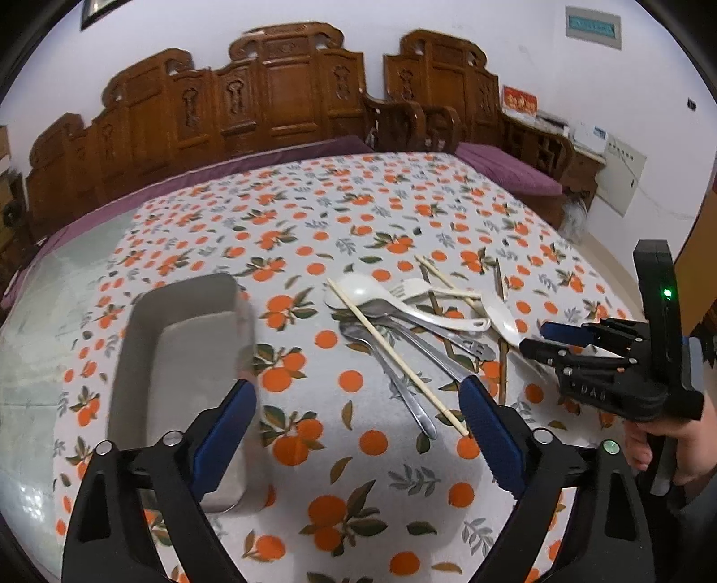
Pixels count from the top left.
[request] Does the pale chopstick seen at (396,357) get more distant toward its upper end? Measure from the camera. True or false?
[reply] True.
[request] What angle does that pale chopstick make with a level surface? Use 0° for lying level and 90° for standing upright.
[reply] 8°.
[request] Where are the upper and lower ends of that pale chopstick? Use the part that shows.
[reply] (326,278) and (466,436)
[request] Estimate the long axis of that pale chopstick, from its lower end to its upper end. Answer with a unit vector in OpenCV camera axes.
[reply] [-0.61, -0.66, 0.44]
